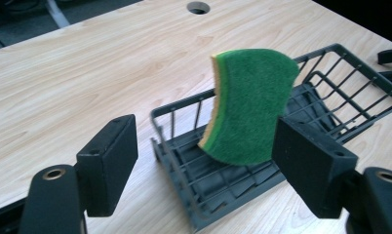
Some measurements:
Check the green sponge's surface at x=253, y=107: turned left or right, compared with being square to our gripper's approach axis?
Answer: right
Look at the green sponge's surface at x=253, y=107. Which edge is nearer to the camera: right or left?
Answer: left
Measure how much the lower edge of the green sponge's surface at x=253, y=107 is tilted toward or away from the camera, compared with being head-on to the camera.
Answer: 17° away
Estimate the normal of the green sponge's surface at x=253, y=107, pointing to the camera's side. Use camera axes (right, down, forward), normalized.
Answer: x=0.36, y=0.28, z=-0.89
